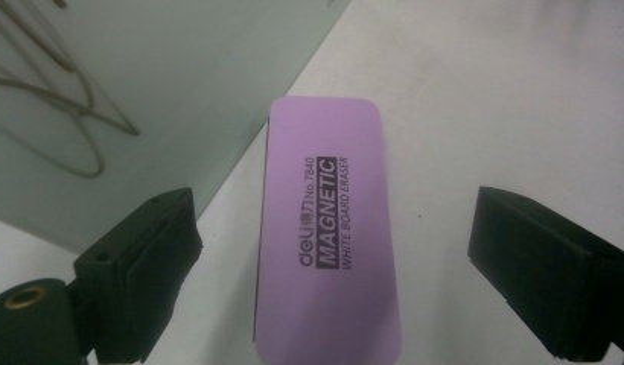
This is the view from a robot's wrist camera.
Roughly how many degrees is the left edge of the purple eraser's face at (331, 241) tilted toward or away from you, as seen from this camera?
Toward by 7°
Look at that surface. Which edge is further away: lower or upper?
Upper
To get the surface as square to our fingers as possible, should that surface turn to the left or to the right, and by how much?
Turn it left by 3°
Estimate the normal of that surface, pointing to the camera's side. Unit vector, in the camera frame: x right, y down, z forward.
(0.06, -0.40, -0.91)
